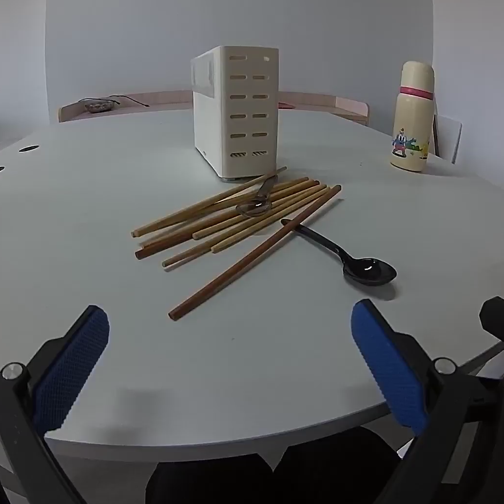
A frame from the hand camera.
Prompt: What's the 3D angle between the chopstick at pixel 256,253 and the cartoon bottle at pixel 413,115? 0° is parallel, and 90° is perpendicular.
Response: 83 degrees

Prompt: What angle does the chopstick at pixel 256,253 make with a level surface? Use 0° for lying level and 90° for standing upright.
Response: 3 degrees

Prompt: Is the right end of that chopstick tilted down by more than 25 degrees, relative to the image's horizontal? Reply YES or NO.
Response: NO

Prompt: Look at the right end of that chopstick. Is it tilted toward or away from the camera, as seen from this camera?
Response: away

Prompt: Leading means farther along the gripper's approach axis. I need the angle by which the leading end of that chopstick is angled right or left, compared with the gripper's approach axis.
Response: 41 degrees right

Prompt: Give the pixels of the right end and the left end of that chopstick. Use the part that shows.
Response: 339,184 and 171,319

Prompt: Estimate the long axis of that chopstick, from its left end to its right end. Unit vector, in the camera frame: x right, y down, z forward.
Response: x=0.59, y=-0.45, z=0.67

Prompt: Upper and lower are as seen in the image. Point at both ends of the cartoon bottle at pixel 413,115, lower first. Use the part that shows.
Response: 406,169 and 417,61

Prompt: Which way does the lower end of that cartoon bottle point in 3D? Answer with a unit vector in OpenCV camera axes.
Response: x=-0.07, y=0.88, z=0.46

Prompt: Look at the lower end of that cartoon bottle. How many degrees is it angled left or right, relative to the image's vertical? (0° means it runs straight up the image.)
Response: 6 degrees left

